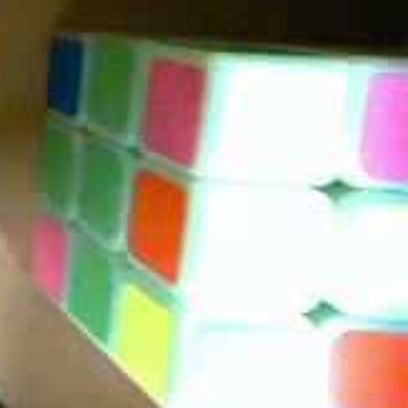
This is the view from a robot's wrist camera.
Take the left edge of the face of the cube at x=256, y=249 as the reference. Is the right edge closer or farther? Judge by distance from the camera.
farther
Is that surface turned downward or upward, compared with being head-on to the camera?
downward
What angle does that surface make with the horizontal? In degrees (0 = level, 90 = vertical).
4 deg
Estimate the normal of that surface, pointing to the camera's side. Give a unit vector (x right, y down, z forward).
(0.42, 0.29, -0.86)
